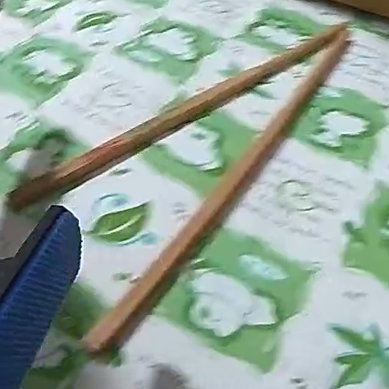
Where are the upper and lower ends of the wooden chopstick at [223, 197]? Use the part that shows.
[350, 33] and [92, 355]
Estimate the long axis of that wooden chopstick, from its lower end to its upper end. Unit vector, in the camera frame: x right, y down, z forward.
[0.56, -0.65, 0.51]
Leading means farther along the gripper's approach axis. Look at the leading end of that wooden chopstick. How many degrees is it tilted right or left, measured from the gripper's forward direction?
30° right
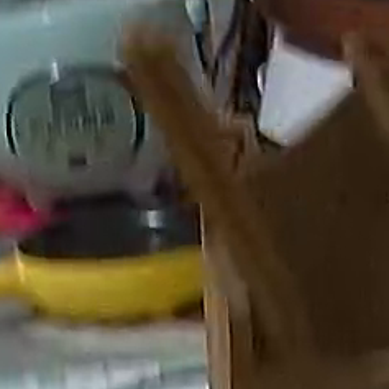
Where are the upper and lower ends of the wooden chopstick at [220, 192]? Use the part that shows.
[137, 30] and [303, 356]
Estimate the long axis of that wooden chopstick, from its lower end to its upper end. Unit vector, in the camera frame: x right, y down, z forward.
[-0.43, -0.82, -0.38]
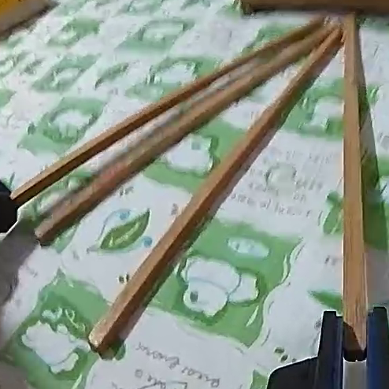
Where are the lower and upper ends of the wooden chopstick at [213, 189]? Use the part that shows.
[96, 351] and [342, 34]
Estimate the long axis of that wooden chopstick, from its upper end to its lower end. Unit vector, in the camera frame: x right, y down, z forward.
[-0.56, 0.69, -0.46]
